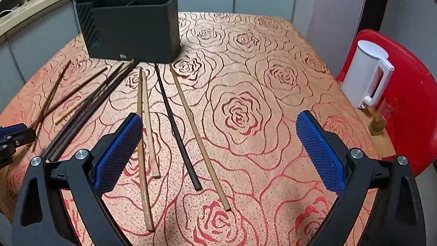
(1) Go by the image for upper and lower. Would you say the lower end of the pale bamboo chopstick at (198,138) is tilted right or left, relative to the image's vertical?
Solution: right
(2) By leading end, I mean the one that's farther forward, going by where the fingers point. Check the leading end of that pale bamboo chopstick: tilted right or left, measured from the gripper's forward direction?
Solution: left
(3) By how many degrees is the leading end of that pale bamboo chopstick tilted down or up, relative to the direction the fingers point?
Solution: up by 18 degrees
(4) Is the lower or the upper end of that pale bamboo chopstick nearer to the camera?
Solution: the lower end
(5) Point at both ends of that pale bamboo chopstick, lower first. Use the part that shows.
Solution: (230,210) and (171,63)
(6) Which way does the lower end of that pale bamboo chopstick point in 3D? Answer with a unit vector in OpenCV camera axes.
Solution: (0.37, 0.73, -0.58)
